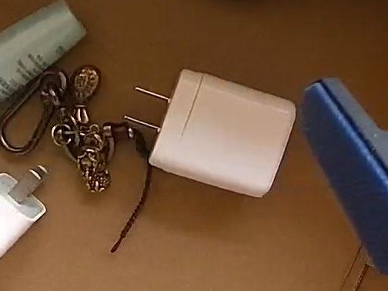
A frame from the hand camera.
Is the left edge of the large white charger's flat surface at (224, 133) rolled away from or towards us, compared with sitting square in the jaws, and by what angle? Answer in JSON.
{"direction": "away", "degrees": 6}
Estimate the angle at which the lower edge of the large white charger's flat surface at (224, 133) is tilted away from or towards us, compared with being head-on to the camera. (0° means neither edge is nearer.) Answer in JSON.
{"direction": "away", "degrees": 5}
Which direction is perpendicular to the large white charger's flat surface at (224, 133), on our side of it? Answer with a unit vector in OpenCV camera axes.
(0.06, 0.11, -0.99)
